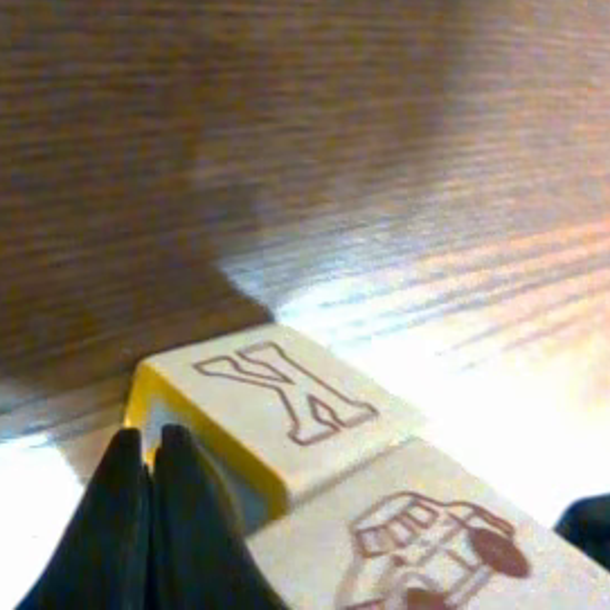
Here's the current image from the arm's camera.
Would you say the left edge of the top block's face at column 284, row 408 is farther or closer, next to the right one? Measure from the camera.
Closer.

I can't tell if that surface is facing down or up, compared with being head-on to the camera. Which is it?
Up.

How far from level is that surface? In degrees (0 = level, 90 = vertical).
86°.

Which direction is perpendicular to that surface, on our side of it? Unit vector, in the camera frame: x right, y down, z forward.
(0.29, -0.83, -0.47)

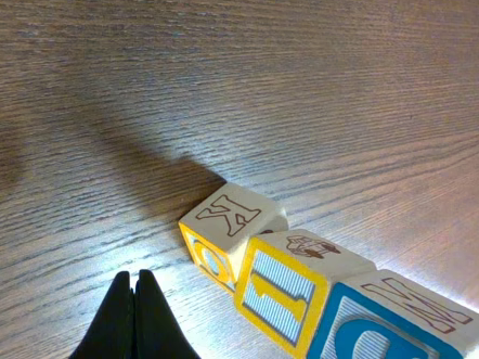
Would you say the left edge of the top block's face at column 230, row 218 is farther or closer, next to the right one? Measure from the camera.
Farther.

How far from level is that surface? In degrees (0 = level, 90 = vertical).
90°.

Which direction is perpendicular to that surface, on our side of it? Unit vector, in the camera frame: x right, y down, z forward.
(-0.19, -0.78, -0.60)

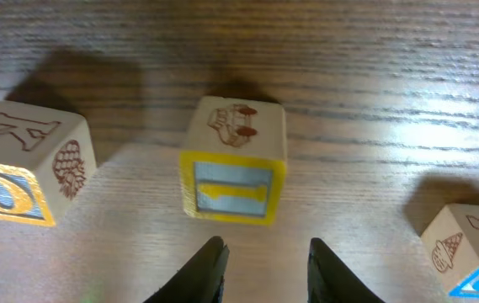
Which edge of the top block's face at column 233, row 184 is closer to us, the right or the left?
Right.

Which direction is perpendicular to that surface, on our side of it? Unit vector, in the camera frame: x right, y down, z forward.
(-0.12, 0.61, -0.79)

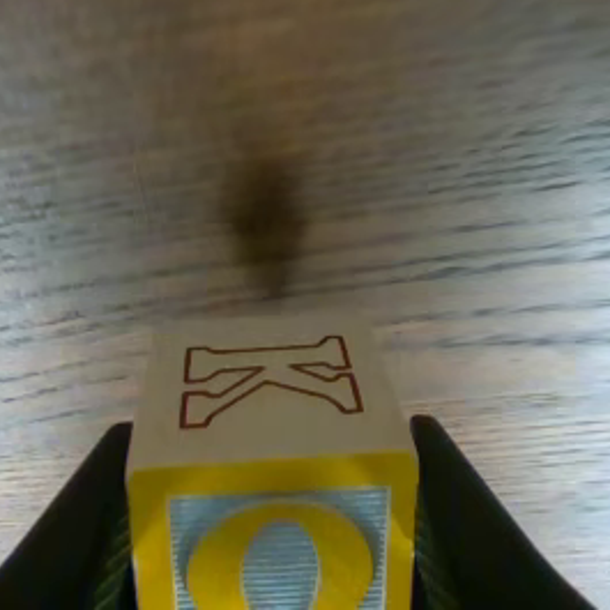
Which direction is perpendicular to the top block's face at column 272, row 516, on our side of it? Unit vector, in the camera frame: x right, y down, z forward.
(0.08, 0.43, -0.90)

